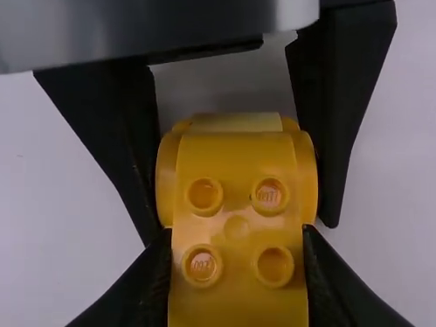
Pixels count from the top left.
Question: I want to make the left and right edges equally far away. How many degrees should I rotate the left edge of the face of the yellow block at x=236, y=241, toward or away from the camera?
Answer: Turn it toward the camera by 1 degree

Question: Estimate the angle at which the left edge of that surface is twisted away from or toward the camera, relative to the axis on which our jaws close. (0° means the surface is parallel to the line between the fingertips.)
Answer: Away by 1 degree

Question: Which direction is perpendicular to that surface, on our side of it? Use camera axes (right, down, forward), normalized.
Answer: (-0.08, -0.24, -0.97)

